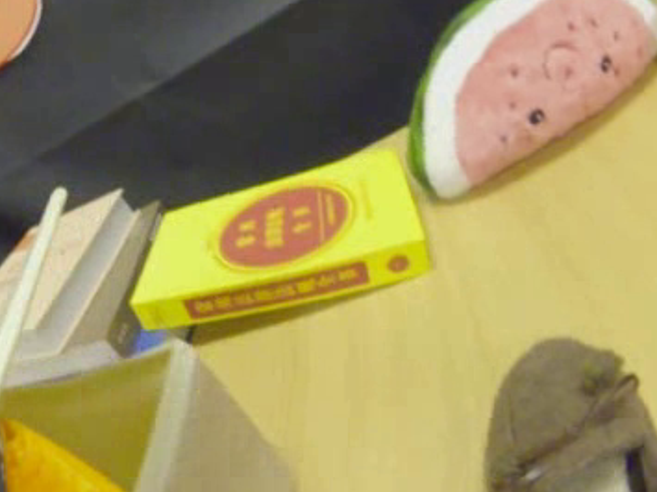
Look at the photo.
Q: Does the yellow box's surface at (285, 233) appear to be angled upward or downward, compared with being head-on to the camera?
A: Upward
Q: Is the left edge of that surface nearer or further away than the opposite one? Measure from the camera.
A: Further away
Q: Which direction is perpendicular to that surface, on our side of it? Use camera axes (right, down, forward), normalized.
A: x=-0.23, y=-0.74, z=-0.63
